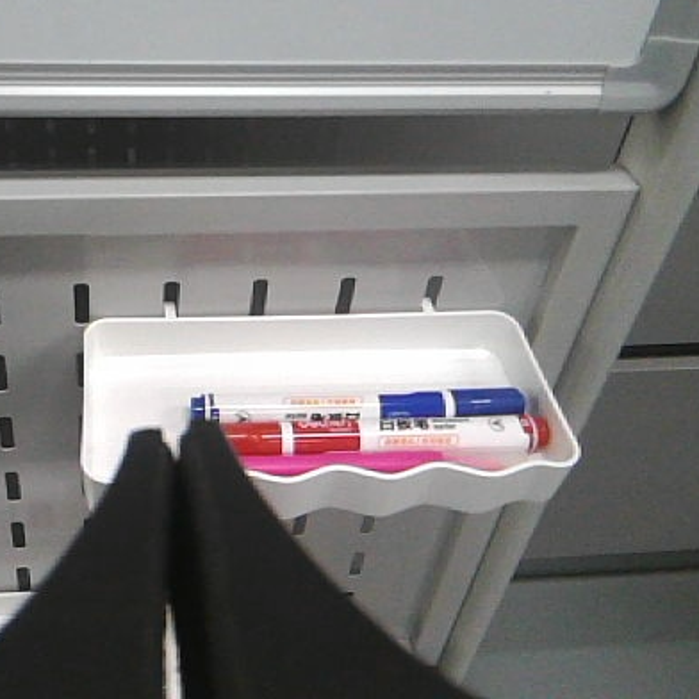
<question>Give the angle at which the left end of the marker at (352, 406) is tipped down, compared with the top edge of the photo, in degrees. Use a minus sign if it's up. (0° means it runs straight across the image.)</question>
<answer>1</answer>
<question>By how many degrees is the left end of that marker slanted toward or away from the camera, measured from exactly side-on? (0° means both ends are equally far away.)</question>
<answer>15 degrees toward the camera</answer>
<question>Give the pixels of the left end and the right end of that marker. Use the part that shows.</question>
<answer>(191, 410) and (527, 402)</answer>
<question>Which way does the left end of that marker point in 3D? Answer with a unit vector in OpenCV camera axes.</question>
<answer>(-0.97, 0.03, -0.25)</answer>
